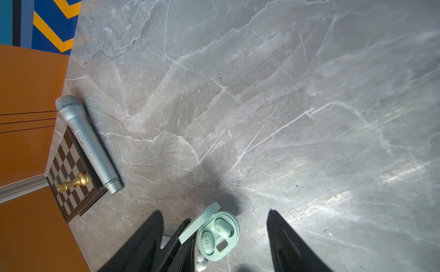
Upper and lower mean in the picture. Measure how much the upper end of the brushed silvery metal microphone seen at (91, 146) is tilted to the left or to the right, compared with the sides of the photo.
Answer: left by 29 degrees
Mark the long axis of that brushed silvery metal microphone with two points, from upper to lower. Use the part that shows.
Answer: (63, 95) and (116, 191)
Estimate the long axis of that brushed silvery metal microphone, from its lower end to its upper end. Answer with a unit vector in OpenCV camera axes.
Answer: x=-0.55, y=-0.84, z=0.01
